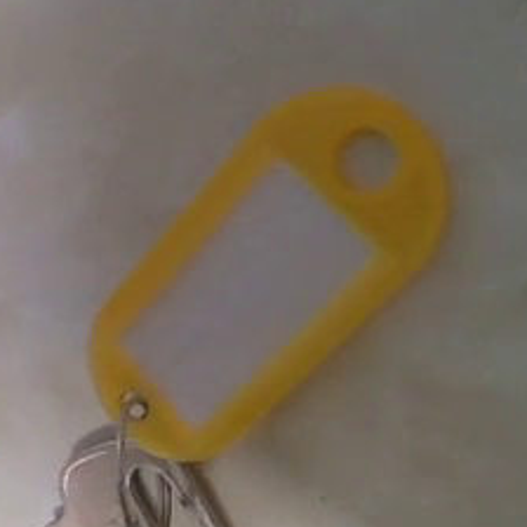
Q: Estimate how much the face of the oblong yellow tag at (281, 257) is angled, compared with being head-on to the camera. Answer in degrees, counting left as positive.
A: 23
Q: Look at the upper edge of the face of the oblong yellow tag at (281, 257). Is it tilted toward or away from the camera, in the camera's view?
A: toward the camera
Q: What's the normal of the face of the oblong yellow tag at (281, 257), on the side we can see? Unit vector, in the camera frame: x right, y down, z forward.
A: [-0.40, 0.17, -0.90]
